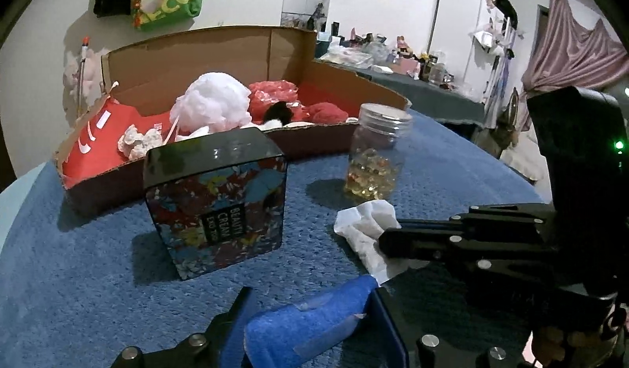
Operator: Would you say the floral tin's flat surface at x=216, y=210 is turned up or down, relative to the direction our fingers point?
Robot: Down
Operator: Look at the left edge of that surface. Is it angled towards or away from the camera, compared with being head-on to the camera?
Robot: Towards
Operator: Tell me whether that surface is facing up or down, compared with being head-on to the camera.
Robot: Down
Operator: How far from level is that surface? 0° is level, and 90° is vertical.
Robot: 90 degrees
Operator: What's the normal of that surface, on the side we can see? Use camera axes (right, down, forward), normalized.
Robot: x=0.51, y=0.52, z=-0.68
